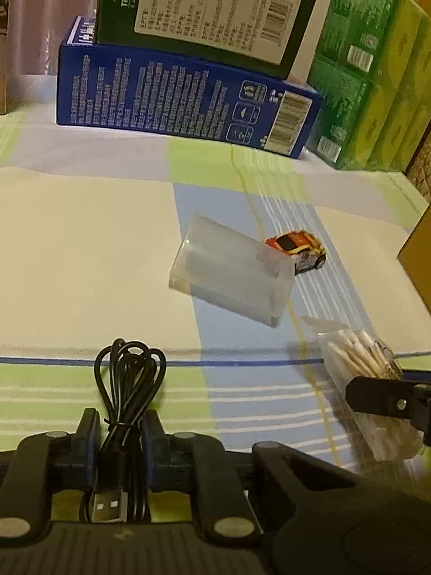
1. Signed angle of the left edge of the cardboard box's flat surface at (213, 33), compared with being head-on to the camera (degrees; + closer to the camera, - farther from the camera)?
15
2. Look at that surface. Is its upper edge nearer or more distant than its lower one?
nearer
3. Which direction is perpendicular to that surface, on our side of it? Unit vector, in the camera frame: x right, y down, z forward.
(0.20, 0.75, -0.63)
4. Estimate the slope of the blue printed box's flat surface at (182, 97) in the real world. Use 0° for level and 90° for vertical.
88 degrees
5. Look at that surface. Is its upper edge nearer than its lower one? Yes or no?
yes
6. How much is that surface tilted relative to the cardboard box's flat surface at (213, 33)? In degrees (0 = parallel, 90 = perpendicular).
2 degrees
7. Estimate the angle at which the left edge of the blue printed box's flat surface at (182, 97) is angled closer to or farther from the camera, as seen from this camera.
closer by 11 degrees
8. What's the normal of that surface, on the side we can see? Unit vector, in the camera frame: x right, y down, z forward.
(0.21, 0.73, -0.65)
